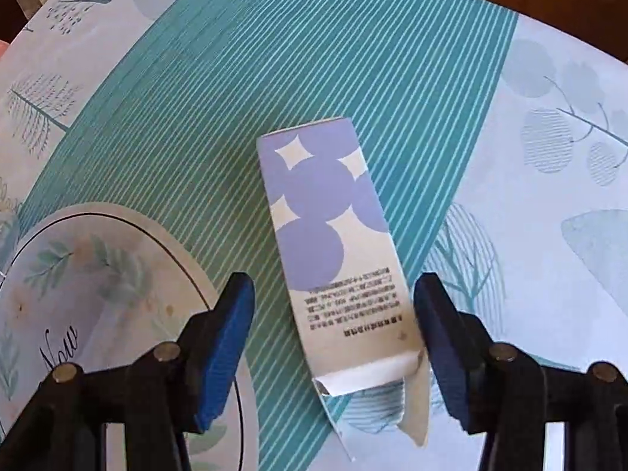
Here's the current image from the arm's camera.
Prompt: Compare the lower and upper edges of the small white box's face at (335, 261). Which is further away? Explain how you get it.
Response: Normal (right, down, forward): [-0.12, -0.26, -0.96]
Result: Upper

